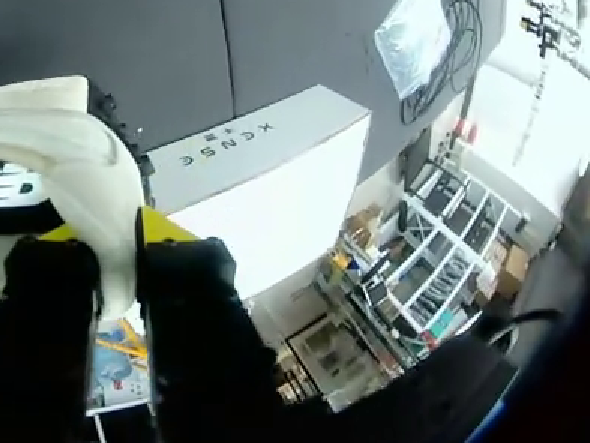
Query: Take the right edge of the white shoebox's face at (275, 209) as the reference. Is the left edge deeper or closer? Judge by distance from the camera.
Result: closer
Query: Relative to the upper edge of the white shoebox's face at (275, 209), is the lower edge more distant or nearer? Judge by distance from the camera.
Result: more distant
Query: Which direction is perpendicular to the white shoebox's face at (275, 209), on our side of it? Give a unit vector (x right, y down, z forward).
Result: (0.61, 0.65, -0.45)
